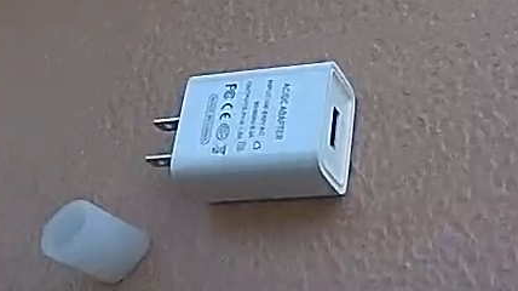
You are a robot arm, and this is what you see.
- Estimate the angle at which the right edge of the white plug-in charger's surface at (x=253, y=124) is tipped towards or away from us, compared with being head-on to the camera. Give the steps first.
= Normal (right, down, forward): (-0.42, -0.43, -0.80)
Result: 28 degrees towards
